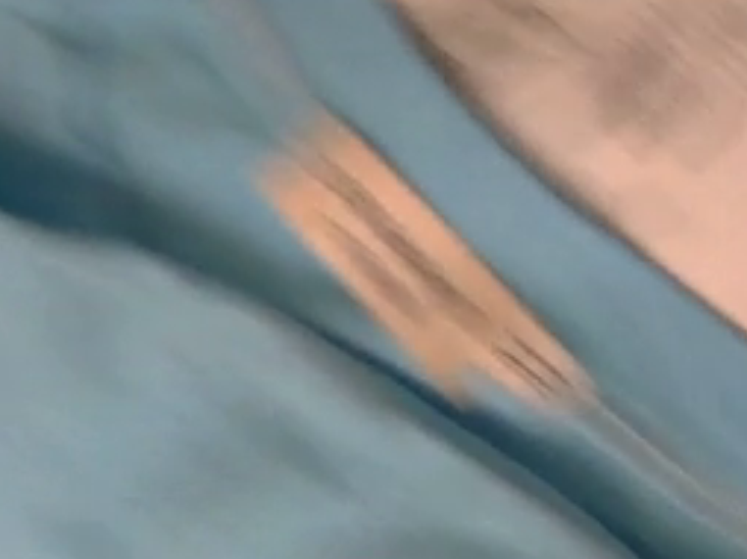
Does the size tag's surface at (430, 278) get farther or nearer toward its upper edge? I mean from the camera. nearer
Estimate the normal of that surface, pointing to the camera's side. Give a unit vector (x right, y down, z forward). [-0.12, 0.33, -0.94]
